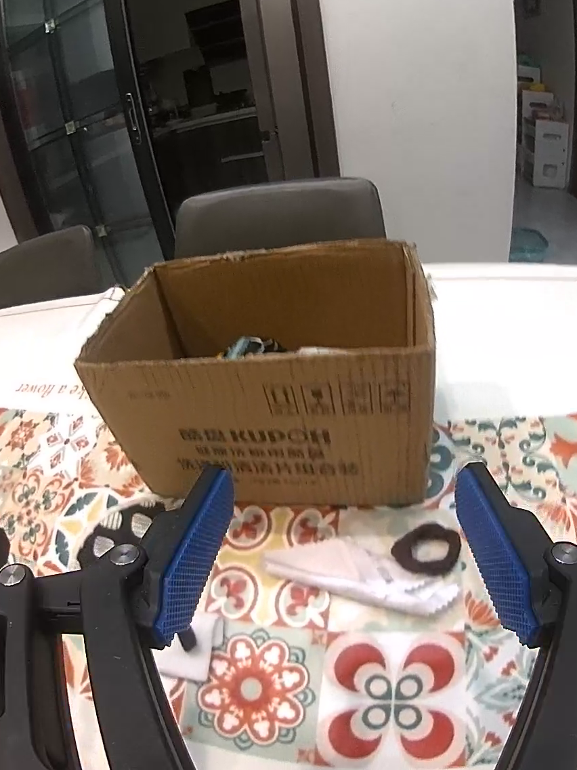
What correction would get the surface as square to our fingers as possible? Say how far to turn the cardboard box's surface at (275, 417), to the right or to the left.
Turn it to the right by 4°

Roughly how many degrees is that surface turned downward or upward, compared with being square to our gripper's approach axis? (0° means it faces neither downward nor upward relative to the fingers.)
Downward by 25°

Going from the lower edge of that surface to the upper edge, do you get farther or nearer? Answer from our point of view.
Nearer

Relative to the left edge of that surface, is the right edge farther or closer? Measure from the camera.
Closer

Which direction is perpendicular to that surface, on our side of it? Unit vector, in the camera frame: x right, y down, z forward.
[-0.16, 0.68, -0.71]

